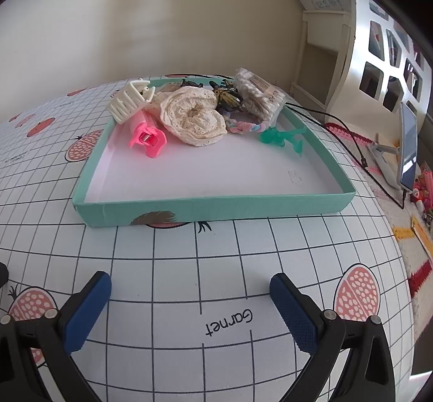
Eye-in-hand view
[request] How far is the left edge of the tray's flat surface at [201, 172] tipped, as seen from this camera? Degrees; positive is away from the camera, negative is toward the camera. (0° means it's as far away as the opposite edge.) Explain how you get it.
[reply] Normal (right, down, forward): (0.12, -0.62, -0.78)
Result: -5
